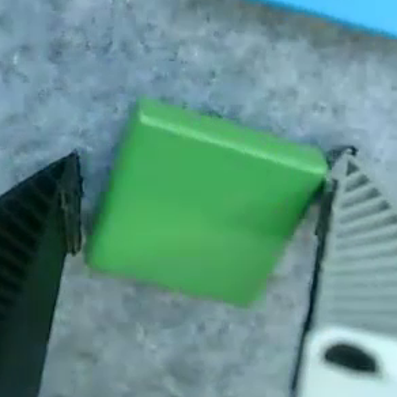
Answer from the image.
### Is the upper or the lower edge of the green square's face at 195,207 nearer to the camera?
Upper.

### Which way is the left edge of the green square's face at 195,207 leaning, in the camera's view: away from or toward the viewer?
Toward.

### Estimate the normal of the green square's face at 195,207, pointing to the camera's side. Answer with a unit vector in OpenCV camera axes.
x=0.12, y=0.58, z=-0.81

